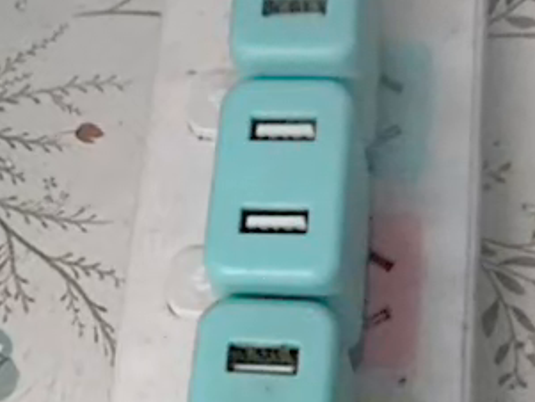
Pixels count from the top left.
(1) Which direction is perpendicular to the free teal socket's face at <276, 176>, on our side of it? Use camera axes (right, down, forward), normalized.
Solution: x=-0.14, y=-0.46, z=-0.88
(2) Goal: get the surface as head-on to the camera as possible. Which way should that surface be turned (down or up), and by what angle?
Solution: turn it down by 28°
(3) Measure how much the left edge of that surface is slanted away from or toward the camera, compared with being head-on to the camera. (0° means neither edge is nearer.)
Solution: away by 9°
